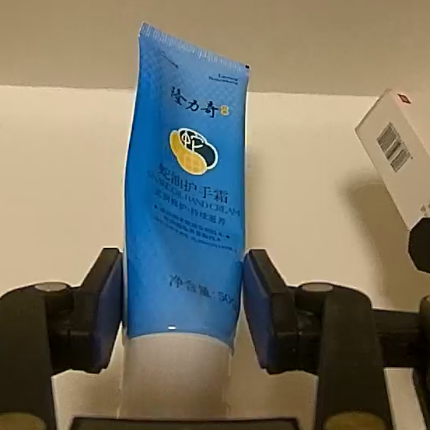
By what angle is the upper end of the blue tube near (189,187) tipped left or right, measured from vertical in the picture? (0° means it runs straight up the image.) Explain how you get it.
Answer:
Ends: upper (194,25); lower (183,348)
Result: Right by 2°
